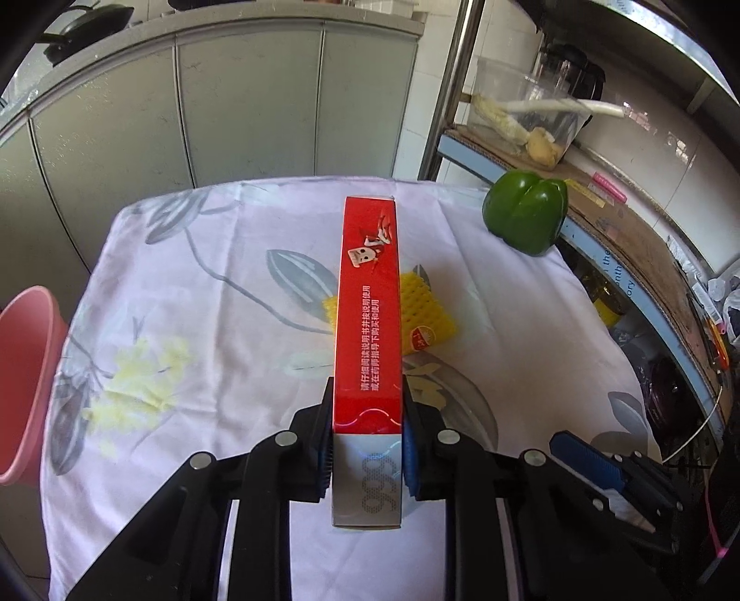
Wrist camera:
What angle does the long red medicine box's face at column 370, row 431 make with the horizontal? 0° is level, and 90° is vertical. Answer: 18°
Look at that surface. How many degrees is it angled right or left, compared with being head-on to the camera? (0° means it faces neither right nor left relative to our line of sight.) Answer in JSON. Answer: {"direction": "right", "degrees": 3}
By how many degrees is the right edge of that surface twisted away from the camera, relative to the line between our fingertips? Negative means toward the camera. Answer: 2
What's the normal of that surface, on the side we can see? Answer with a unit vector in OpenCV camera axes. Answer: x=0.05, y=-0.37, z=-0.93
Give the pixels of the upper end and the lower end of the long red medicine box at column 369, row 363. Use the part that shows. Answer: column 370, row 197 and column 367, row 527
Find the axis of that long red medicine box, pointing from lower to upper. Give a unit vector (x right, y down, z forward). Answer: x=0.01, y=-0.92, z=0.39
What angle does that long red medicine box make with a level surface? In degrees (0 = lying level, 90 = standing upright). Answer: 16°
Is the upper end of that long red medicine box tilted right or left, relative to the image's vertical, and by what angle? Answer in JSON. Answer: {"direction": "right", "degrees": 1}
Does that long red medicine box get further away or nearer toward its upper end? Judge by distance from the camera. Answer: further away
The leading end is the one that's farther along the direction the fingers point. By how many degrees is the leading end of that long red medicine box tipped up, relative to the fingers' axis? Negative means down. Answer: 54
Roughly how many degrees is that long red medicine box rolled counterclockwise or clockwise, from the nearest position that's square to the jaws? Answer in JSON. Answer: {"direction": "clockwise", "degrees": 1}
